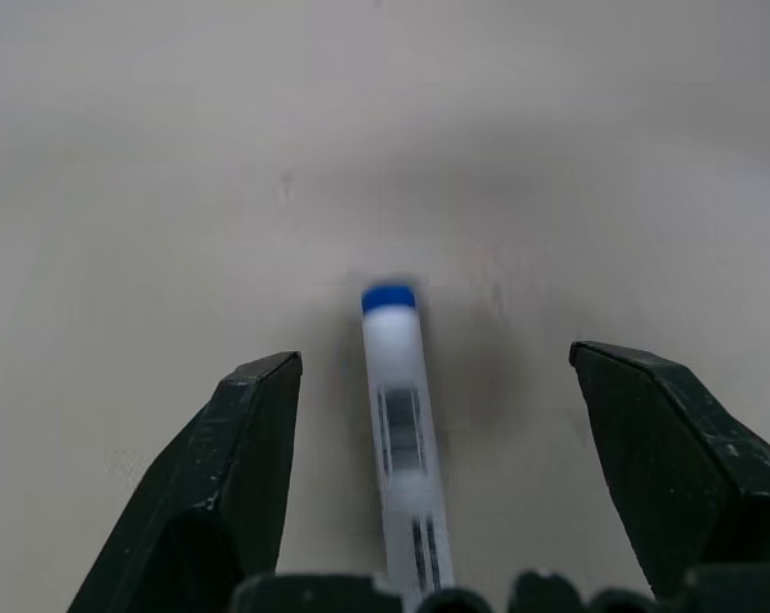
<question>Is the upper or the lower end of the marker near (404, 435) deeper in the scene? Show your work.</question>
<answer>Ends: upper (388, 284); lower (423, 609)
Axis, lower to upper (right, down, forward): x=-0.10, y=-0.92, z=0.39
Result: upper</answer>
